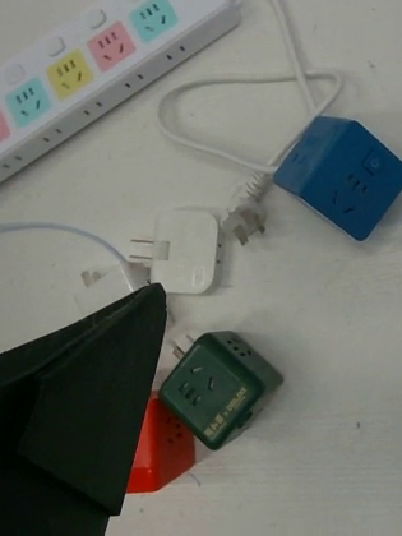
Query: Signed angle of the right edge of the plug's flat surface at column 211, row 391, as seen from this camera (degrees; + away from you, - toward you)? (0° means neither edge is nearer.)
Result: -23
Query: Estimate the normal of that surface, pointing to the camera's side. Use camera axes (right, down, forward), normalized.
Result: (-0.40, -0.11, -0.91)
